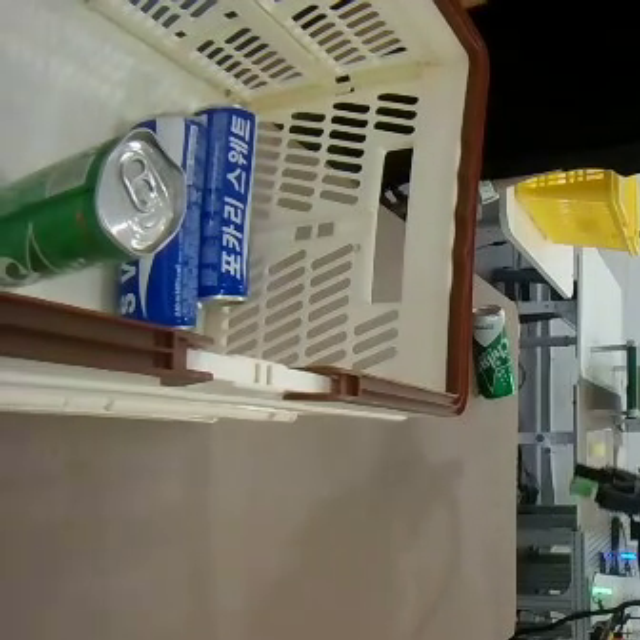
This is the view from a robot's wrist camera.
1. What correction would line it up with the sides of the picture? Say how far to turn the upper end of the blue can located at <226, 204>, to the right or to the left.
turn it 3 deg left
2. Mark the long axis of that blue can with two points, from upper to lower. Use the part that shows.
<235, 105> and <223, 303>
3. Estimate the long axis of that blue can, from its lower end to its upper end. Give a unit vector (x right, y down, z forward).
(-0.02, -1.00, 0.06)
